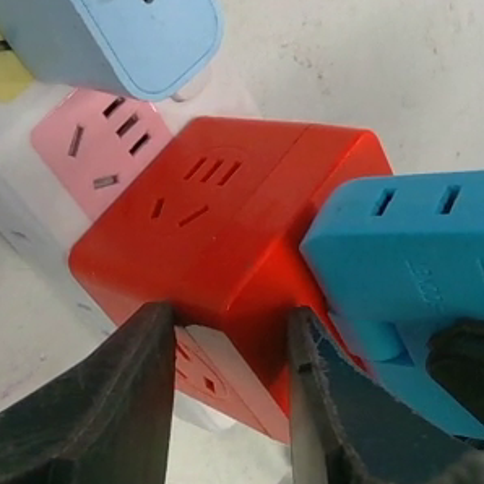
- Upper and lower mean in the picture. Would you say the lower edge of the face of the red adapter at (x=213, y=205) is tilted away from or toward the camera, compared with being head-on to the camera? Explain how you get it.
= Normal (right, down, forward): [-0.43, -0.68, -0.59]
Result: toward the camera
